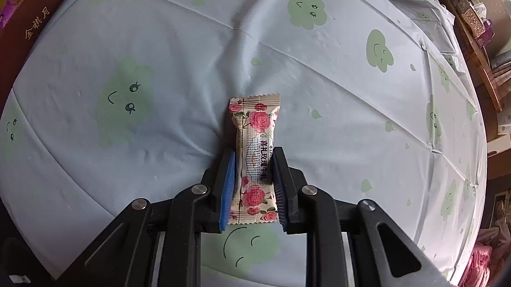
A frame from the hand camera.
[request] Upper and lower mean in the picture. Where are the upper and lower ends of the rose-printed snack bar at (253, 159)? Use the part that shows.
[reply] (254, 94) and (252, 224)
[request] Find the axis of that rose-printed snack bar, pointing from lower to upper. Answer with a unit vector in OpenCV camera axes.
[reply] (0.01, -0.99, 0.10)
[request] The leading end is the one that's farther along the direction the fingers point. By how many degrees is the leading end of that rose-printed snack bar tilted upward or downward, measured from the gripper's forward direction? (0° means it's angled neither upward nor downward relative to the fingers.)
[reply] upward by 57 deg
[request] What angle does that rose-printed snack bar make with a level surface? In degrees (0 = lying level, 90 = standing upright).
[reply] 3 deg
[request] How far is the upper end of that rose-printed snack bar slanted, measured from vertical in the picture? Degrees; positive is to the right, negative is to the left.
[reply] 1
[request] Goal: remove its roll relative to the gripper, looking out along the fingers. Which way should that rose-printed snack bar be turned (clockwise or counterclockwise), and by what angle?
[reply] turn it counterclockwise by 1 deg
